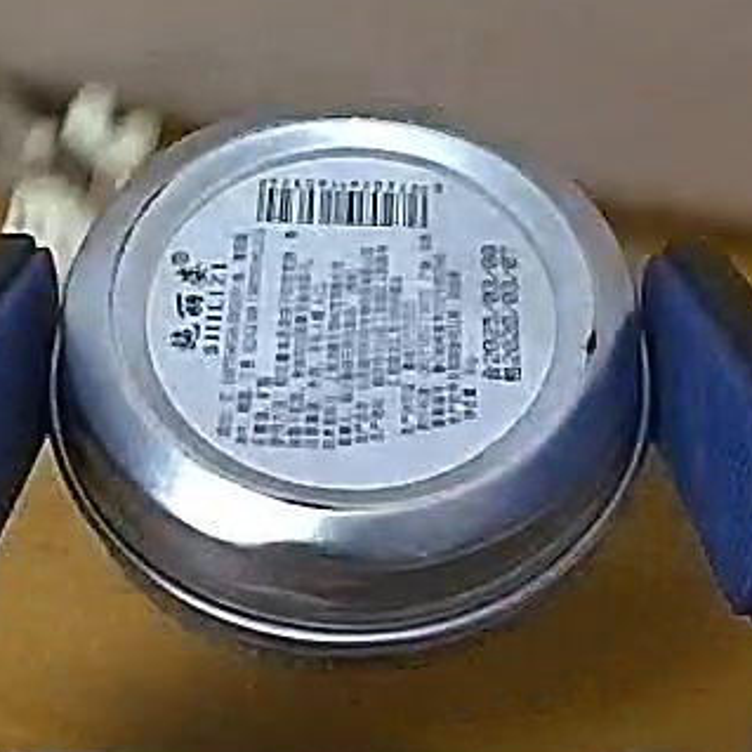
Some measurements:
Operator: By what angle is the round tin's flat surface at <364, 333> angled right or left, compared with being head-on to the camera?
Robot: left by 2°
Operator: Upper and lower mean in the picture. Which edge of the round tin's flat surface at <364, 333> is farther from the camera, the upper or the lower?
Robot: upper
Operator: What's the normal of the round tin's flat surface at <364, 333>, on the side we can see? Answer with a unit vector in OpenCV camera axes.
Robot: (-0.03, -0.51, -0.86)
